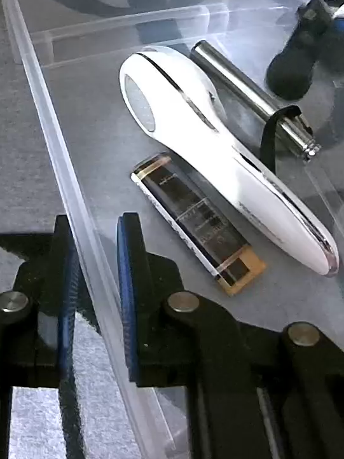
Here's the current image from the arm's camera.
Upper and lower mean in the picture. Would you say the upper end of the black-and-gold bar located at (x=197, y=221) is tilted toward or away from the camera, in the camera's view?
away

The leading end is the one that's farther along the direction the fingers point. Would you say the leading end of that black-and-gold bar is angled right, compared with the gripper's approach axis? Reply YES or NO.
NO

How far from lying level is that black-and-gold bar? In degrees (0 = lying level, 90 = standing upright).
2 degrees

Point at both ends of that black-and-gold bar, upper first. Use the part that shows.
(x=143, y=160) and (x=251, y=282)

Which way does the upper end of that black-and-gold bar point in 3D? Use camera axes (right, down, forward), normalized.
x=-0.64, y=-0.75, z=0.18

